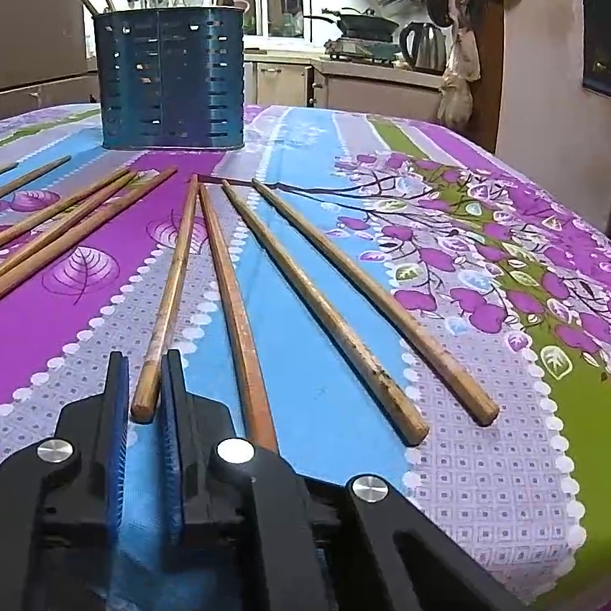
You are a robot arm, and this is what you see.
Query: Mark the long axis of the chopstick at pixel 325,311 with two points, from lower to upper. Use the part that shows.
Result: 420,442 and 219,185
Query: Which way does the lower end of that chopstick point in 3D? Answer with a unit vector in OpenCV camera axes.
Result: [0.40, 0.52, -0.76]
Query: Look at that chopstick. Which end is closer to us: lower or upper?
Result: lower
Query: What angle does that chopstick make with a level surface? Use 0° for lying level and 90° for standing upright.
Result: 0 degrees
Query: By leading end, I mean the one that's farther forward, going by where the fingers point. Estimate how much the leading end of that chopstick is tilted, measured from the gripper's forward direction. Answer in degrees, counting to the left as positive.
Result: 5
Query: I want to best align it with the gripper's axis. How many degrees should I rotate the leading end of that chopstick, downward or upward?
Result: turn it down by 10 degrees
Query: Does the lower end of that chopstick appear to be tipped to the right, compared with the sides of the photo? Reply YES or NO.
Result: YES
